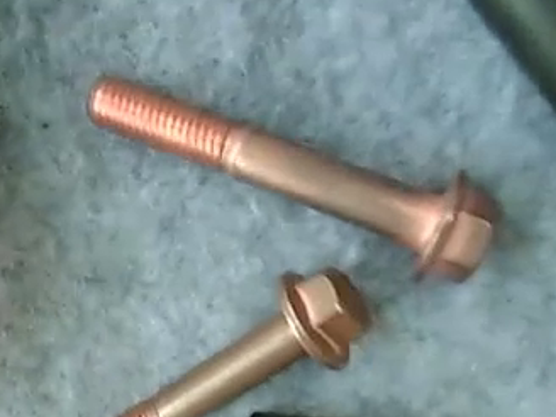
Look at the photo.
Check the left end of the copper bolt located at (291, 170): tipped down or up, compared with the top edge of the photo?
up

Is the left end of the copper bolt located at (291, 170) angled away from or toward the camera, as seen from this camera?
away

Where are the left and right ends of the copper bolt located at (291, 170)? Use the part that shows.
(91, 94) and (488, 245)

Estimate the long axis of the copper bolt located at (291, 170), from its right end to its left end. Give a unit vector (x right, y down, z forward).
[-0.92, -0.36, 0.16]

